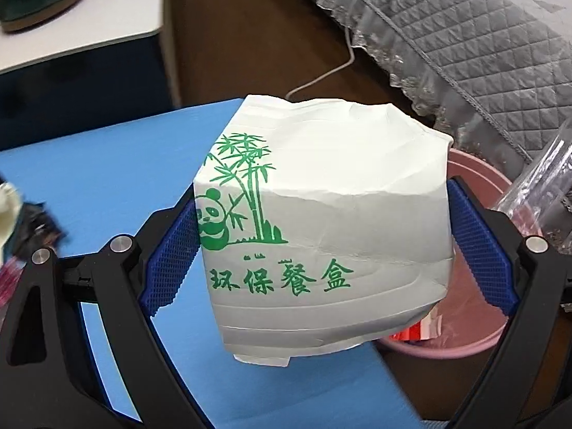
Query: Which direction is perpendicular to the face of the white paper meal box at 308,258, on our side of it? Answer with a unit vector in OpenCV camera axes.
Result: x=-0.05, y=0.26, z=-0.96
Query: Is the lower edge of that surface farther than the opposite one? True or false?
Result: True
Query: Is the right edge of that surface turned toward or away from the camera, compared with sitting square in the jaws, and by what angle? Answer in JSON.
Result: {"direction": "away", "degrees": 4}
